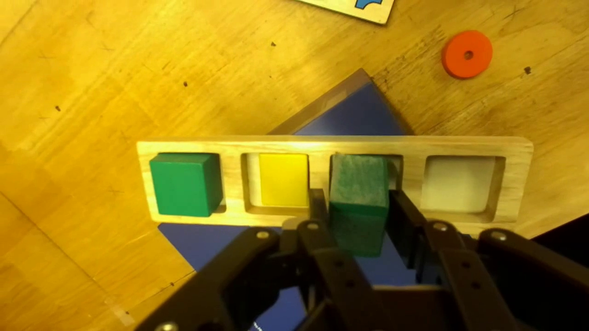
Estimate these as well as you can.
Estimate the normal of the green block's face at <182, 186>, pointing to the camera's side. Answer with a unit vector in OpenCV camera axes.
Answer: [-0.18, 0.35, -0.92]
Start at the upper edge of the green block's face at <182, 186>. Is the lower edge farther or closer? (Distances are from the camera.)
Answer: farther
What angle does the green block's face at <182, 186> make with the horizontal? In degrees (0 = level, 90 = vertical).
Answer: 3 degrees
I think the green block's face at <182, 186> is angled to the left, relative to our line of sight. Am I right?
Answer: yes
